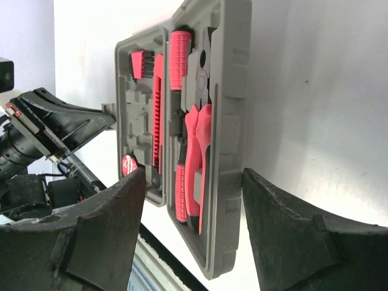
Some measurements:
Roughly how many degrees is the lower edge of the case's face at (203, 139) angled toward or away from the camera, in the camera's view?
Away by 3°.
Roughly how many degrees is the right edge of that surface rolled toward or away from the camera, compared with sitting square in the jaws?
Toward by 68°.
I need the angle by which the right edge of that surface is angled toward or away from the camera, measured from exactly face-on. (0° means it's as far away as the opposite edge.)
Toward by 65°.
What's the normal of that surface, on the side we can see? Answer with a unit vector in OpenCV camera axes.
x=-0.92, y=0.03, z=-0.38
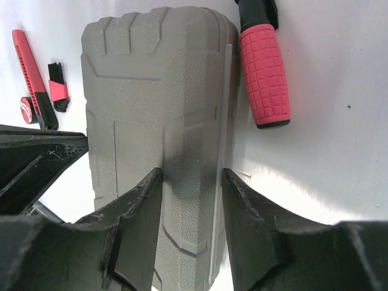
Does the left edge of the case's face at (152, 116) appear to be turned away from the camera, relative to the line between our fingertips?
Yes.
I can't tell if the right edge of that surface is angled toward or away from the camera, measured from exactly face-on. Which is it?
Toward.
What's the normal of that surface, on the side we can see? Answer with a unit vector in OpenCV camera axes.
x=-0.59, y=0.22, z=-0.78
